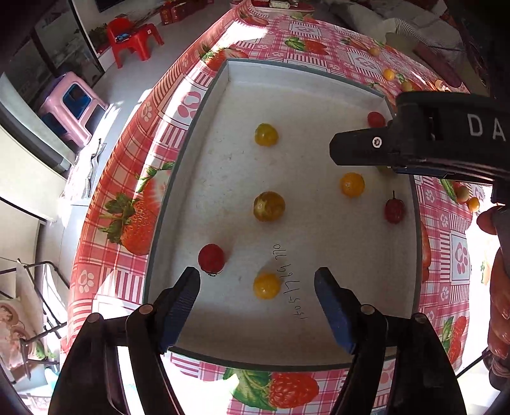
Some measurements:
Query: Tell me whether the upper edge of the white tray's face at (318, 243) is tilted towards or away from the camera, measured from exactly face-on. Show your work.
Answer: Normal (right, down, forward): [0.03, -0.33, -0.94]
Result: away
